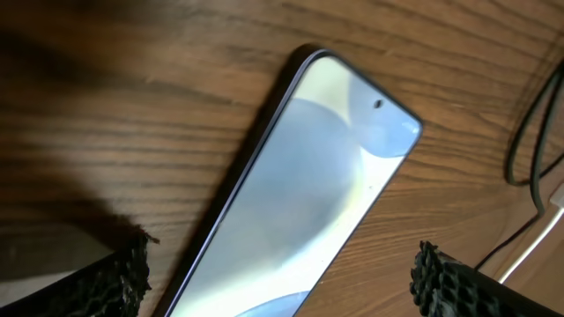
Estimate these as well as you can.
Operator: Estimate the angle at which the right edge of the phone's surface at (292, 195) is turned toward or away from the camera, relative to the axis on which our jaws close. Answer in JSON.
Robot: {"direction": "away", "degrees": 27}
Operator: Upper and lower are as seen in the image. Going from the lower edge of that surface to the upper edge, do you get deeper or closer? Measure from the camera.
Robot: closer
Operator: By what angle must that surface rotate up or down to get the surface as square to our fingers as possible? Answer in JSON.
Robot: {"turn": "up", "degrees": 5}
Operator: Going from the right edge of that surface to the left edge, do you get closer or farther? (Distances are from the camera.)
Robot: closer
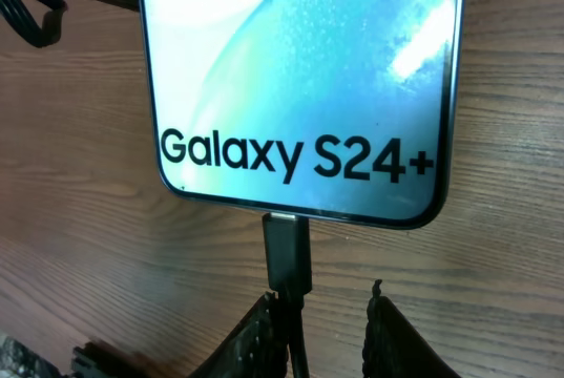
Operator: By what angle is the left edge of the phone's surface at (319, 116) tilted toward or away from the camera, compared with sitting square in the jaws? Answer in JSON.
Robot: {"direction": "away", "degrees": 18}
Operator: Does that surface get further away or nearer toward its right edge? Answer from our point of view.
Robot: nearer
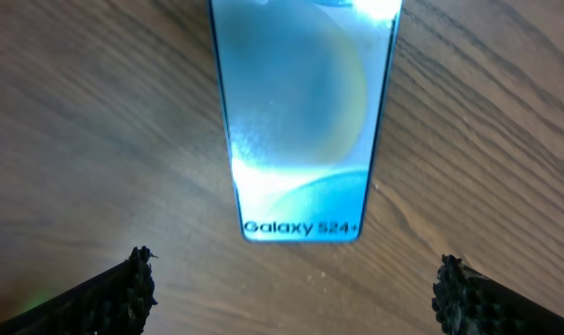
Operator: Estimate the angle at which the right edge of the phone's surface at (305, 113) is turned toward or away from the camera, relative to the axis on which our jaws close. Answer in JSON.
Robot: {"direction": "toward", "degrees": 1}
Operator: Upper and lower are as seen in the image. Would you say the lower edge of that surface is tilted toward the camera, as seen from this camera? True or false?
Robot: false
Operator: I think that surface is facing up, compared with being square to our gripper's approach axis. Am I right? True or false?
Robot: false
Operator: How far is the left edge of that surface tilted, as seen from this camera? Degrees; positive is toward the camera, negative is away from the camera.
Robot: 0
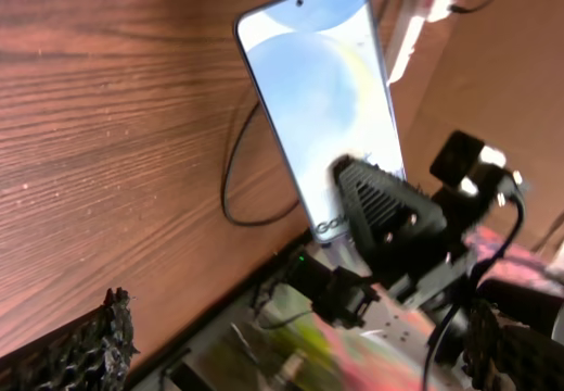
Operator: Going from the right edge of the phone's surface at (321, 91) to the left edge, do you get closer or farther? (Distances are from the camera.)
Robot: closer
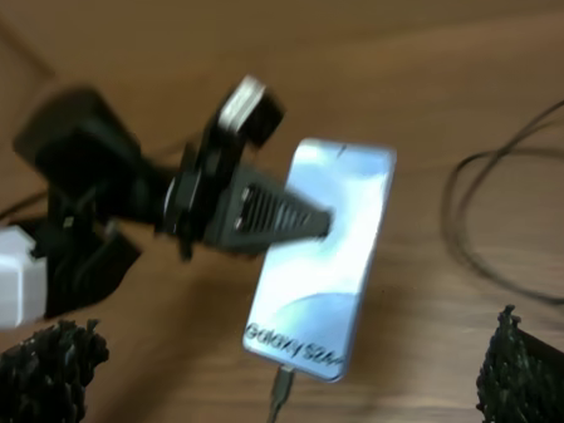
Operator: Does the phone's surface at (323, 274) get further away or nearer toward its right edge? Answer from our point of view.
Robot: nearer
